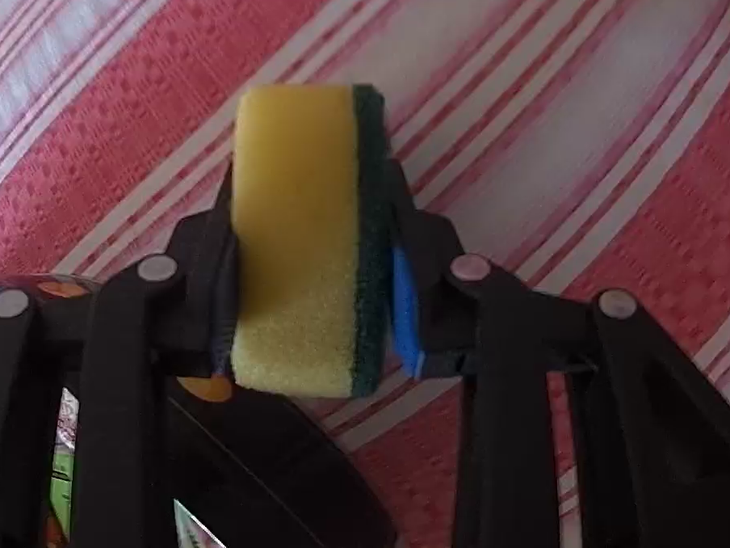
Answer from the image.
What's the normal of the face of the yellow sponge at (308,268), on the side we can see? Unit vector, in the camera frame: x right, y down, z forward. [0.02, 0.04, -1.00]
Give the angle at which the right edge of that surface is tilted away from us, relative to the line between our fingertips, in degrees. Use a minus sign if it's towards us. -6
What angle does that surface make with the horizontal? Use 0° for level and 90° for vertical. 14°
